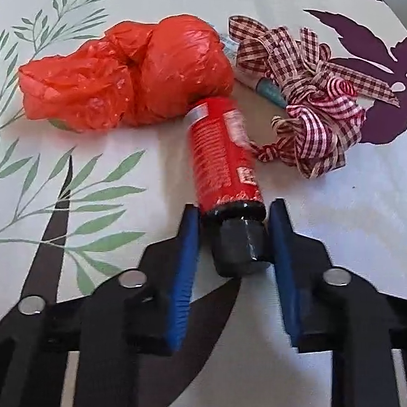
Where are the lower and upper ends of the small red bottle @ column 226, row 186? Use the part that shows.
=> column 246, row 274 and column 208, row 98
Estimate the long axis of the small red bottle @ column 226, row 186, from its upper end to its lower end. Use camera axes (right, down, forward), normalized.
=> (0.15, 0.91, -0.39)
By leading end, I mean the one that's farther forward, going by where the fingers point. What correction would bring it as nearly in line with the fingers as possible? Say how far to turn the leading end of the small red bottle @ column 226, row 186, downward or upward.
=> turn it 40 degrees down
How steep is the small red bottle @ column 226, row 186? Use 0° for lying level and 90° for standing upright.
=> 4 degrees
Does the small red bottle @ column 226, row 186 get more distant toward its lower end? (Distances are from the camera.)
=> nope
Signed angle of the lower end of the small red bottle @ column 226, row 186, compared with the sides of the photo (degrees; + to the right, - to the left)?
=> 12
